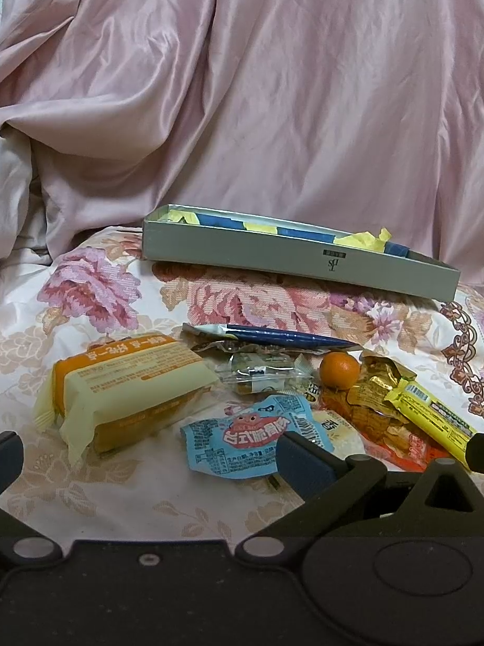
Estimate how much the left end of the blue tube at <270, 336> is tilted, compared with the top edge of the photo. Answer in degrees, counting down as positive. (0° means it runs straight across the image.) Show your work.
Ends: left <182, 326>; right <357, 346>
Result: -7
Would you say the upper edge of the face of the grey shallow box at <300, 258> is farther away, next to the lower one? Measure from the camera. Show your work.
Normal (right, down, forward): x=0.07, y=0.47, z=-0.88
Result: Nope
